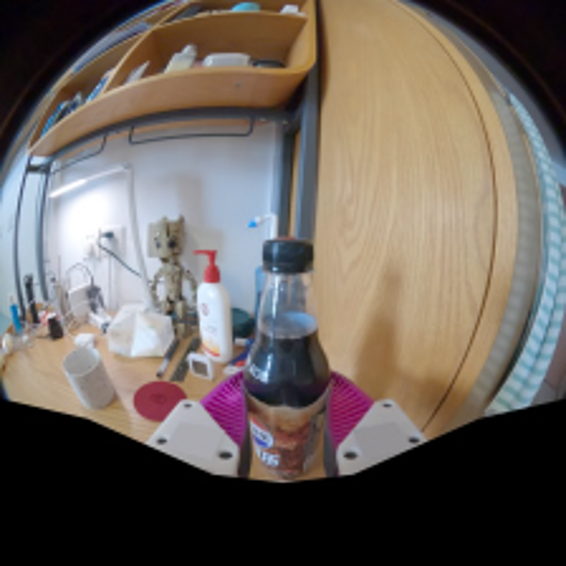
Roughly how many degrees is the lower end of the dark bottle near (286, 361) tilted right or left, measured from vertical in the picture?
left by 1°
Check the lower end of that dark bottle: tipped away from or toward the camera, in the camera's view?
away from the camera
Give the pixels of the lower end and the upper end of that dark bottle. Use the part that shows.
(285, 478) and (287, 238)
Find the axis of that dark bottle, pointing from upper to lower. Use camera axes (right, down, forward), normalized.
(0.00, 1.00, 0.09)
